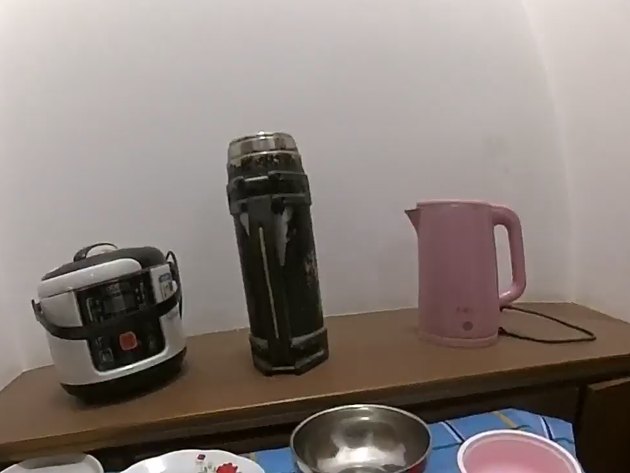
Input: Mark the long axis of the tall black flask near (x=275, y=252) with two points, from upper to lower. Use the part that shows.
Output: (x=258, y=133) and (x=290, y=374)
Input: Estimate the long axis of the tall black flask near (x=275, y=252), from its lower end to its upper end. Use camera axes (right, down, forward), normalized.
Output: [-0.10, -0.99, 0.00]
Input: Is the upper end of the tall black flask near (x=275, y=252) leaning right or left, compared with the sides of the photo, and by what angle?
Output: 7 degrees left
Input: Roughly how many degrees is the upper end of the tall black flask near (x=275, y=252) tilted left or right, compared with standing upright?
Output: 0 degrees
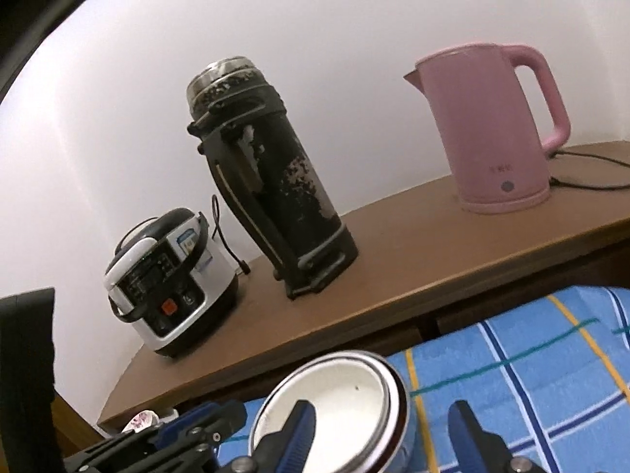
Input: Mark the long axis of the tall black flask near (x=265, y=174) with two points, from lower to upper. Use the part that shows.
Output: (x=329, y=284) and (x=205, y=67)
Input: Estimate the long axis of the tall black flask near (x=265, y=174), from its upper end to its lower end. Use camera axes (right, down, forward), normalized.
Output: [0.48, 0.84, 0.26]
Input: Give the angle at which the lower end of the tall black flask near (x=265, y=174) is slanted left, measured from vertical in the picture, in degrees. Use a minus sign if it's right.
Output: -30
